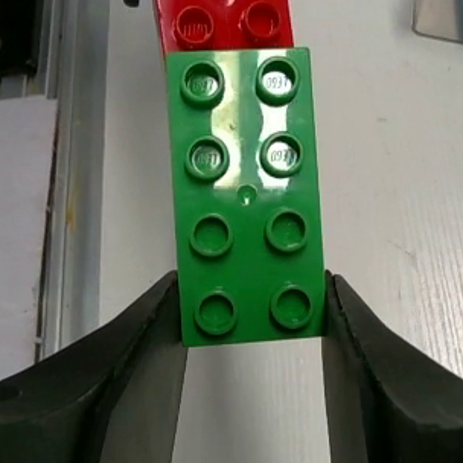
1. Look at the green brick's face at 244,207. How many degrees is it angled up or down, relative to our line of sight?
up by 5 degrees
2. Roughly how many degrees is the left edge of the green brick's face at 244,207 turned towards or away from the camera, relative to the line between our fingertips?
towards the camera by 4 degrees
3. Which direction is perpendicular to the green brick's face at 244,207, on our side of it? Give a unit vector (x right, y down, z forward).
x=-0.01, y=-0.06, z=-1.00
